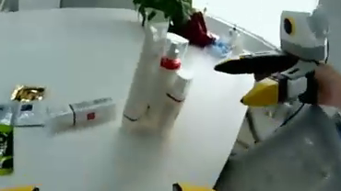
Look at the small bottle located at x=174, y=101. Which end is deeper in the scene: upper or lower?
The lower end.

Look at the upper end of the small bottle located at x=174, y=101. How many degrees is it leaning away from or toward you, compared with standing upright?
4° away from me.

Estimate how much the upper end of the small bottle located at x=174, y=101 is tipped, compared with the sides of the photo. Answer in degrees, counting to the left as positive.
-24

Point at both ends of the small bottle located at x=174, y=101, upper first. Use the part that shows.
x=187, y=69 and x=159, y=131

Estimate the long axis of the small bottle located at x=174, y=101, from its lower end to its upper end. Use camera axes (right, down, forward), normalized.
x=0.37, y=-0.84, z=-0.40

